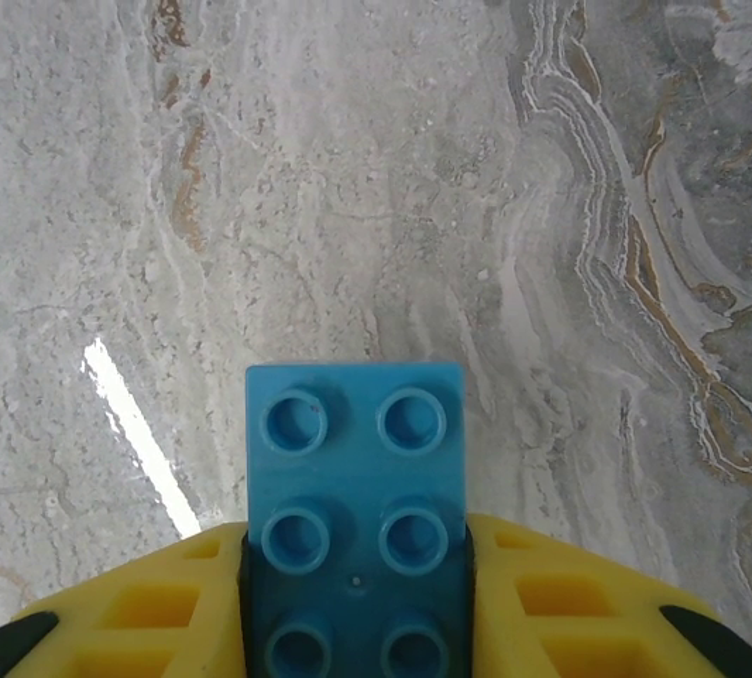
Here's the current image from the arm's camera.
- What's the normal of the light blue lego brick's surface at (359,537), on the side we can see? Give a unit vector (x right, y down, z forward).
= [0.03, 0.01, -1.00]
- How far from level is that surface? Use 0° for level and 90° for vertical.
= 3°
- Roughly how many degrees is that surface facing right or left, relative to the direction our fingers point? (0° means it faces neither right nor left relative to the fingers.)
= left by 1°
